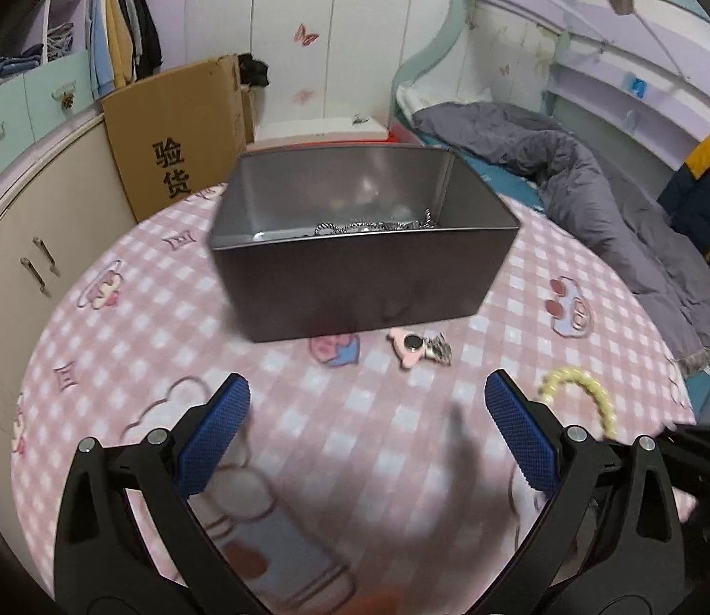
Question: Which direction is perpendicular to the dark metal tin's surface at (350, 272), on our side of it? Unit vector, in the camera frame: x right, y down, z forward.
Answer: [0.16, 0.79, -0.59]

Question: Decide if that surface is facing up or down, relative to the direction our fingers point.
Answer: Down

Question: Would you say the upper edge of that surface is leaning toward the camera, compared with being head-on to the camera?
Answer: Yes

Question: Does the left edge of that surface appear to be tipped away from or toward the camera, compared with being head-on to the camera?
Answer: Toward

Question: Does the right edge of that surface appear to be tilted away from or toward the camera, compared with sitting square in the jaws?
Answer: Away

